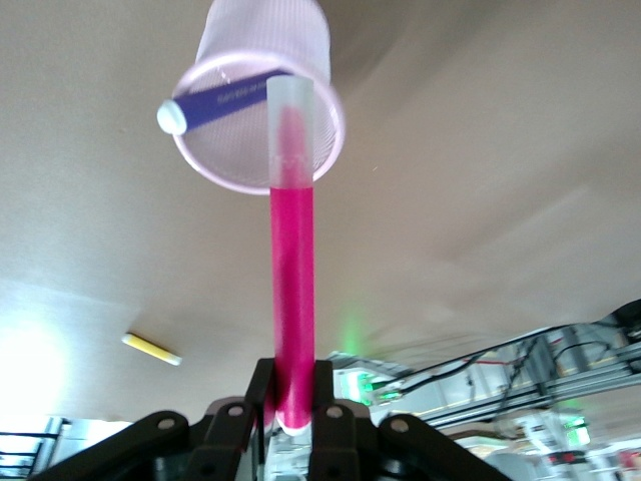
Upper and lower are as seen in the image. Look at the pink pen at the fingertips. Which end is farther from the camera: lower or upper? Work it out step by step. Ends: upper <290, 76>; lower <295, 434>
Axis, lower to upper (right, down, forward): [0.00, -0.98, -0.20]
Result: lower
